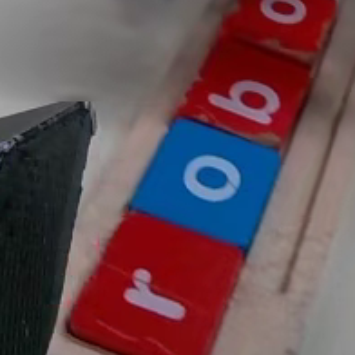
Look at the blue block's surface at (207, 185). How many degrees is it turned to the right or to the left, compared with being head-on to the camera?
7° to the right
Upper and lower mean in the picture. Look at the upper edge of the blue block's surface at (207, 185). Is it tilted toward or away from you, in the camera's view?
away from me
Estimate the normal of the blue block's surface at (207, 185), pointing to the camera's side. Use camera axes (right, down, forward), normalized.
x=0.07, y=-0.57, z=-0.82
